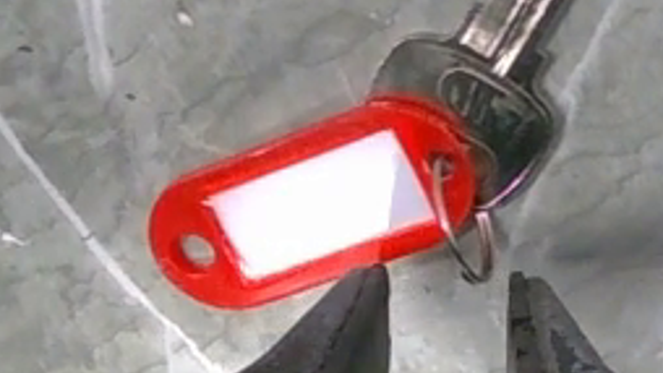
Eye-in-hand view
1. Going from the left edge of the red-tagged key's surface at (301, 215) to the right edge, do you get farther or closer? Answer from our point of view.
Closer
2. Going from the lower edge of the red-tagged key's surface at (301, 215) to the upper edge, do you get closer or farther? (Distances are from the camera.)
Closer
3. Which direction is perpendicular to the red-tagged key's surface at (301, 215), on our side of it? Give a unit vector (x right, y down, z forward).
(-0.32, 0.39, -0.87)
